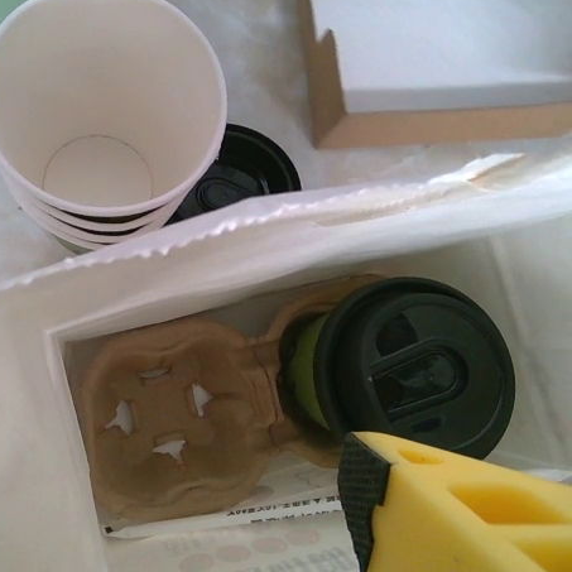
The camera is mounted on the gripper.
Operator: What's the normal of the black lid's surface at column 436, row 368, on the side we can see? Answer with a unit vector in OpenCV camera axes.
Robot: (0.20, -0.15, -0.97)
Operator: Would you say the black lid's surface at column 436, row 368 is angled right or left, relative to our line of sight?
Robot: right
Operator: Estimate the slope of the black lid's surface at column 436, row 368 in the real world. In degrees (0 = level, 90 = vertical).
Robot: 11°
